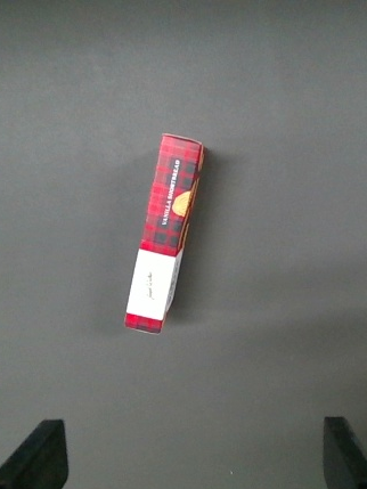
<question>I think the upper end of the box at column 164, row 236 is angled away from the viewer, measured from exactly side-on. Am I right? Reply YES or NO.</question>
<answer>NO</answer>
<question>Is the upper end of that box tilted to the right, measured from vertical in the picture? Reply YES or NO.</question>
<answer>YES</answer>
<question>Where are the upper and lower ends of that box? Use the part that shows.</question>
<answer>column 186, row 138 and column 144, row 331</answer>
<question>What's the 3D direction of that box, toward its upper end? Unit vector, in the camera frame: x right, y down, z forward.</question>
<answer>(0.22, -0.96, -0.17)</answer>
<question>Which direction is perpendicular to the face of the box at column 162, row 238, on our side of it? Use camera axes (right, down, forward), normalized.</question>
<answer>(-0.10, 0.15, -0.98)</answer>
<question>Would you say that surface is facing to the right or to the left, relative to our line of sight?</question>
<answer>Left</answer>
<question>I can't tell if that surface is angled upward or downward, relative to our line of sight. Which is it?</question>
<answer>Down</answer>
